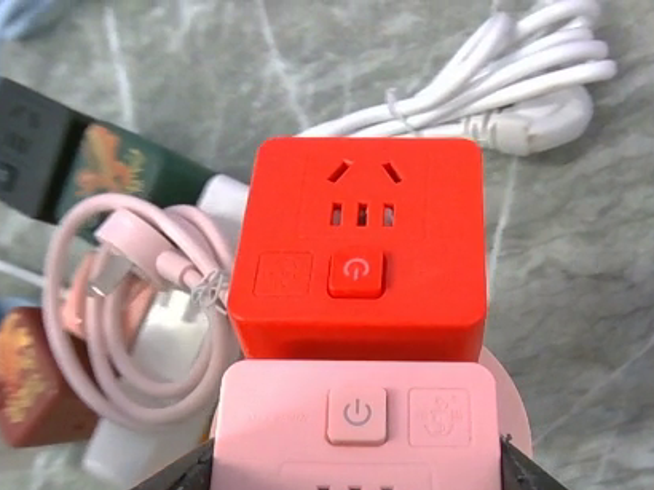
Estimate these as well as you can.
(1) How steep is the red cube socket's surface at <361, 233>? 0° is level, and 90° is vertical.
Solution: 26°
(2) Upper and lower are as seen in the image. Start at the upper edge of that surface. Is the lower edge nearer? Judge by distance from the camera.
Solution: yes
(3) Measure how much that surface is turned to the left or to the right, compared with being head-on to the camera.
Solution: left by 11°
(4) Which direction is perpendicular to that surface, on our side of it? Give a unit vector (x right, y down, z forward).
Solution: x=-0.20, y=-0.56, z=-0.80
